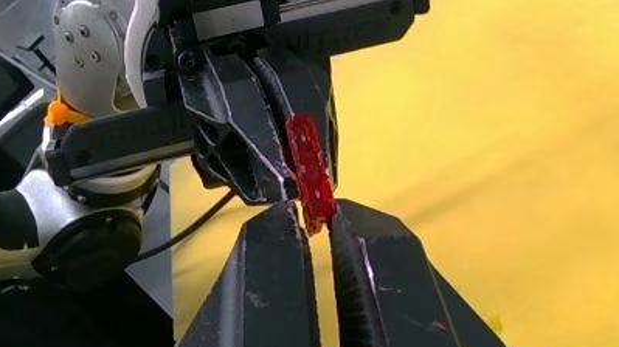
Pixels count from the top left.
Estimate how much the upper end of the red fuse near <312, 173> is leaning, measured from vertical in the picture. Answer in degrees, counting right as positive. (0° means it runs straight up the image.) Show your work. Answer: Ends: upper <300, 114>; lower <323, 232>
Result: -11
